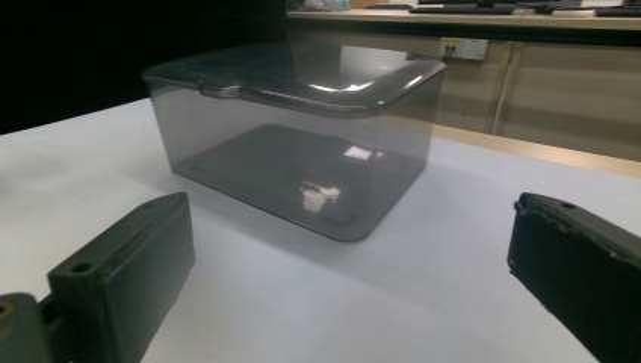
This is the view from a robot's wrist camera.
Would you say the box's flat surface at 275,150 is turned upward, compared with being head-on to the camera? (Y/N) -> N
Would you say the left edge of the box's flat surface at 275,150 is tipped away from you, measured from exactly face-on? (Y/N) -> Y
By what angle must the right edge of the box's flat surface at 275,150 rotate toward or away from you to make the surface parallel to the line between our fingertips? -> turn it 33 degrees away from me
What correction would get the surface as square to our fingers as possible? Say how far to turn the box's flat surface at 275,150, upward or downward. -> turn it 14 degrees upward
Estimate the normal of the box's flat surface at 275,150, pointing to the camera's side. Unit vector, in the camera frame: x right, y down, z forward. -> x=-0.55, y=0.43, z=-0.72
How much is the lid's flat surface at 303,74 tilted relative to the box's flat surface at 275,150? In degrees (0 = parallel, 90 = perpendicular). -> 89 degrees
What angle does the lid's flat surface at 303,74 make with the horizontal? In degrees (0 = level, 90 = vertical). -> 0 degrees
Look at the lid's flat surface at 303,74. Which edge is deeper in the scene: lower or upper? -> the upper edge
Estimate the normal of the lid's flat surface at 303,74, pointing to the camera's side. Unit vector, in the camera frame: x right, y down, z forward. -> x=-0.03, y=-0.85, z=-0.53
